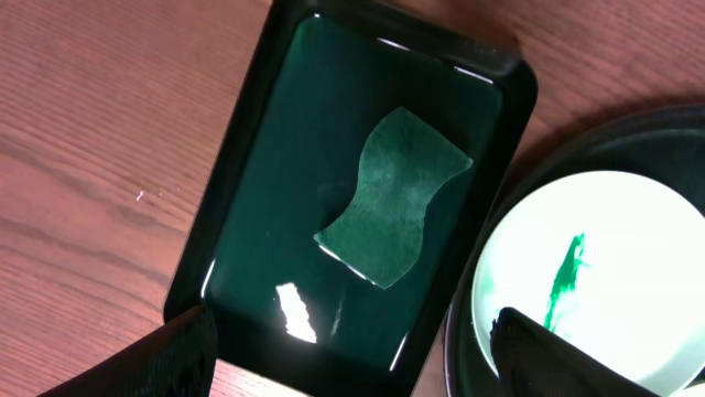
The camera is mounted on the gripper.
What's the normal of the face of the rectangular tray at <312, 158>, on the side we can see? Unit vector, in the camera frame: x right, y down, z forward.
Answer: [-0.03, 0.06, -1.00]
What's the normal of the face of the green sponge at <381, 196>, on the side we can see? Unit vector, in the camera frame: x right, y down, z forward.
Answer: [-0.10, 0.11, -0.99]
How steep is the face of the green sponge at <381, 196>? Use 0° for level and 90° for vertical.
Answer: 5°
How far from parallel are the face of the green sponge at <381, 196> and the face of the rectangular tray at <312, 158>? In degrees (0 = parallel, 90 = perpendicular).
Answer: 5°
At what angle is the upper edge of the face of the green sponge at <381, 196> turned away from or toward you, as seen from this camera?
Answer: toward me by 6°
